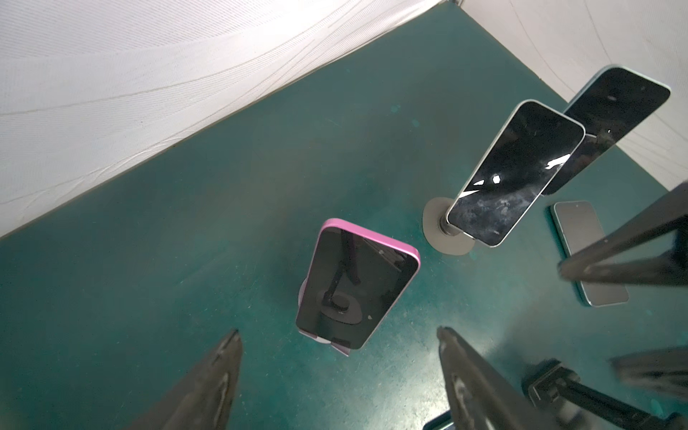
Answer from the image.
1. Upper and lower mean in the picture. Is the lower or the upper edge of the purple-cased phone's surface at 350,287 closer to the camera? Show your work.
Normal (right, down, forward): (-0.22, 0.59, -0.78)
Result: the upper edge
